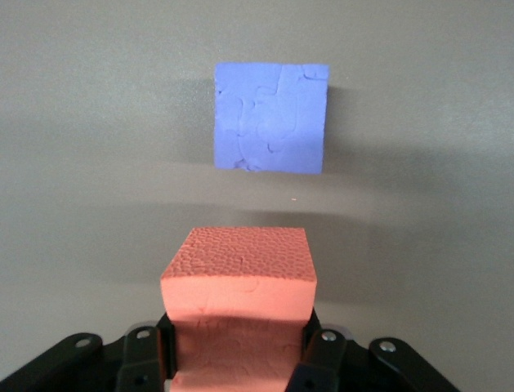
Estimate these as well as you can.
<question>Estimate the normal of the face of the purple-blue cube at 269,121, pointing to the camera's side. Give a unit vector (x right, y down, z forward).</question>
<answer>(-0.08, 0.21, -0.97)</answer>
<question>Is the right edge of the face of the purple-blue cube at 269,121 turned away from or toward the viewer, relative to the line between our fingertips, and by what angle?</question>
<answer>3° toward</answer>
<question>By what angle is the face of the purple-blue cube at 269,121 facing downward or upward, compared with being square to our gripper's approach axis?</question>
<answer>8° down</answer>
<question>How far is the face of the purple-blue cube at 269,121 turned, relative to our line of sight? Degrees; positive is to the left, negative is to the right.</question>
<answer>2</answer>
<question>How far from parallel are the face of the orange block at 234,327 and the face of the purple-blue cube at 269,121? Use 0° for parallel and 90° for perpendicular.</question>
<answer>5°</answer>
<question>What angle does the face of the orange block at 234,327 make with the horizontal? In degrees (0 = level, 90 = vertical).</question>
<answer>6°</answer>
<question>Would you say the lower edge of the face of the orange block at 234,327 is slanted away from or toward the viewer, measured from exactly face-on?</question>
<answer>away</answer>
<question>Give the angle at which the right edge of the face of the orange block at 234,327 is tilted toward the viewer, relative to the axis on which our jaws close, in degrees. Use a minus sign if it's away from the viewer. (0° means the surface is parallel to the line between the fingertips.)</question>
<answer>-1</answer>
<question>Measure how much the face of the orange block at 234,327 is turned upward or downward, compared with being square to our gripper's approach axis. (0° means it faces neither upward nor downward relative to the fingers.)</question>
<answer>11° down</answer>
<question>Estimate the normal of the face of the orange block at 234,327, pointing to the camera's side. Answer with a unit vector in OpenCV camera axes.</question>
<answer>(0.00, 0.26, -0.97)</answer>
